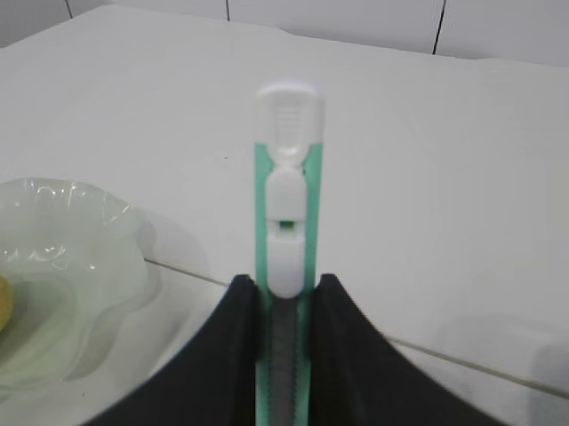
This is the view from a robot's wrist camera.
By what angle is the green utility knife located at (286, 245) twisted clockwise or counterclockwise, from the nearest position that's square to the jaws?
0 degrees
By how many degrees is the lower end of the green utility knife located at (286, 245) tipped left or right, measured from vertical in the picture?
Left by 1 degree
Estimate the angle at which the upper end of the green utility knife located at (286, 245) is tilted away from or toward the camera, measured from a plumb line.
Away from the camera by 23 degrees
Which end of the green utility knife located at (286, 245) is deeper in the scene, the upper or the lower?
The lower end
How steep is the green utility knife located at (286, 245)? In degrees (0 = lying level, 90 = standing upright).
67 degrees
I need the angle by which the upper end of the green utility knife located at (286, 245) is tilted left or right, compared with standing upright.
Right by 1 degree
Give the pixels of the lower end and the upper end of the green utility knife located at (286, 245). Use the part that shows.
(284, 425) and (288, 82)
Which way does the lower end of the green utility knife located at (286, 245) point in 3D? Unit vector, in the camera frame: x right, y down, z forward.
[-0.01, 0.95, 0.32]
